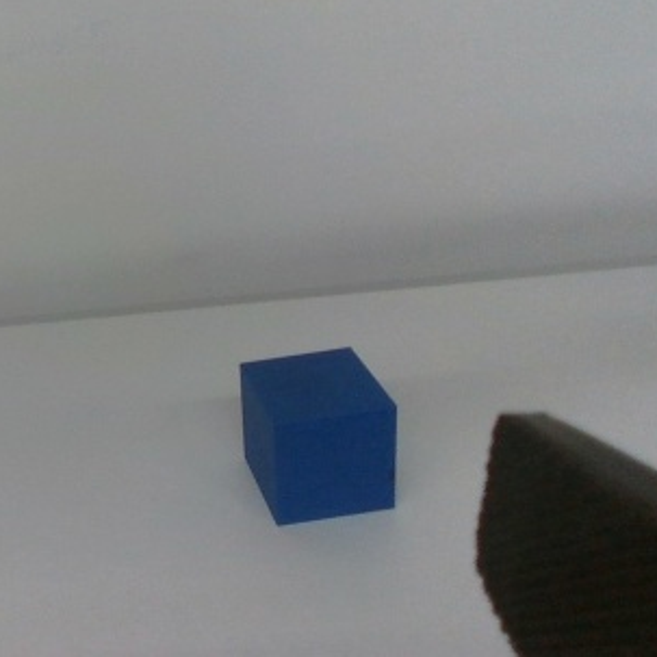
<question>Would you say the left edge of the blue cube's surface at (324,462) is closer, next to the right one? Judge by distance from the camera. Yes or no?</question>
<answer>yes</answer>
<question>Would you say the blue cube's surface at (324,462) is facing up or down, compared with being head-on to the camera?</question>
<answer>down</answer>
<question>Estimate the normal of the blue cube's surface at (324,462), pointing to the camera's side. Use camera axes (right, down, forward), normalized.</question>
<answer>x=0.30, y=0.42, z=-0.86</answer>
